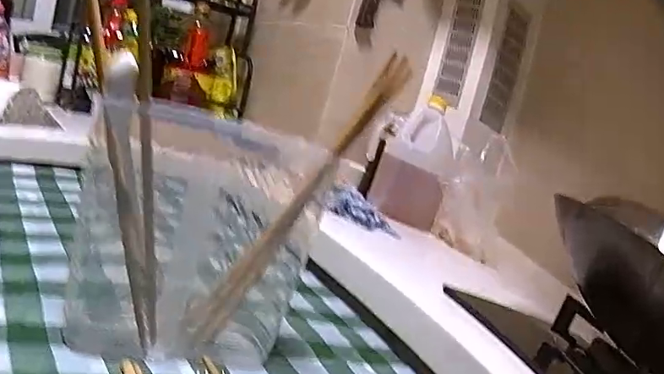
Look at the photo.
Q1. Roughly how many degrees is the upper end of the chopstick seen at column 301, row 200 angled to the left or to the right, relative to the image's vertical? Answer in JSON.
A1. {"direction": "right", "degrees": 37}

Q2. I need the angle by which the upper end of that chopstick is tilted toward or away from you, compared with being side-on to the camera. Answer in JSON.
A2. {"direction": "none", "degrees": 0}

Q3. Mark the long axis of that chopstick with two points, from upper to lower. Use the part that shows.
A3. column 405, row 59 and column 192, row 344

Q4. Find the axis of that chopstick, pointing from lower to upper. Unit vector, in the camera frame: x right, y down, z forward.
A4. [0.61, -0.79, 0.06]

